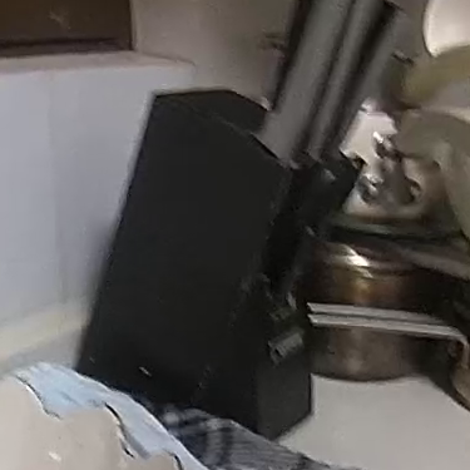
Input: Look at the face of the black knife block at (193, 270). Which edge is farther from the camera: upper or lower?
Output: Lower.
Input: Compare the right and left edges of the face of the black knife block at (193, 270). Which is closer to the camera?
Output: Right.
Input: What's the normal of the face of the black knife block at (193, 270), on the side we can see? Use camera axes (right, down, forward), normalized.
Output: (-0.53, 0.19, -0.82)
